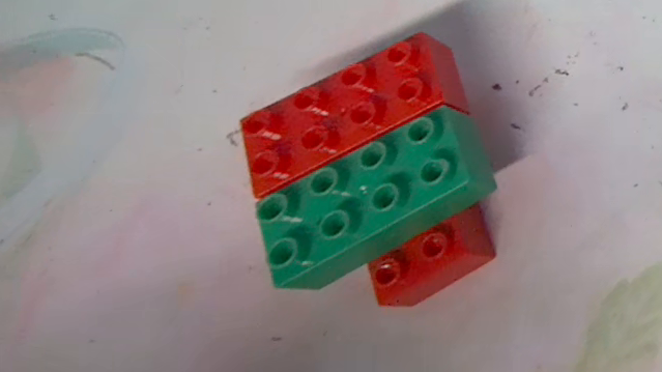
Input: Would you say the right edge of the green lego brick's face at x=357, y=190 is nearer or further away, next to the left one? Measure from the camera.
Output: Nearer.
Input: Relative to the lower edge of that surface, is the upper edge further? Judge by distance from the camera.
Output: Yep.
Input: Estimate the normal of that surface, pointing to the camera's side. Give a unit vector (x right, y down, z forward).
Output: [-0.55, -0.28, -0.79]
